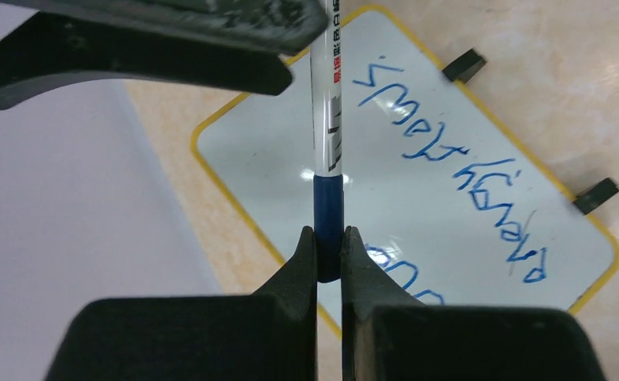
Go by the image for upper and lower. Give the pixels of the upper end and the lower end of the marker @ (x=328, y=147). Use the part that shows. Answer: (x=326, y=0) and (x=330, y=282)
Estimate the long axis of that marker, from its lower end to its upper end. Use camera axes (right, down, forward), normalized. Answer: (-0.03, -0.96, -0.28)
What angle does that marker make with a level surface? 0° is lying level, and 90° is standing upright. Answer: 6 degrees
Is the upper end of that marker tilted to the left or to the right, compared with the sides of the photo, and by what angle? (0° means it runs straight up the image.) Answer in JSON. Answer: {"direction": "left", "degrees": 1}
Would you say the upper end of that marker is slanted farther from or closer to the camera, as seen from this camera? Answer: closer
